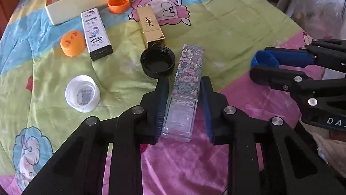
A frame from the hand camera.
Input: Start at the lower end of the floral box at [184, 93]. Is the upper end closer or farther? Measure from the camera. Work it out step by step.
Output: Ends: upper [194, 45]; lower [175, 140]
Axis, lower to upper (right, down, forward): (0.22, -0.91, 0.37)
Result: Farther
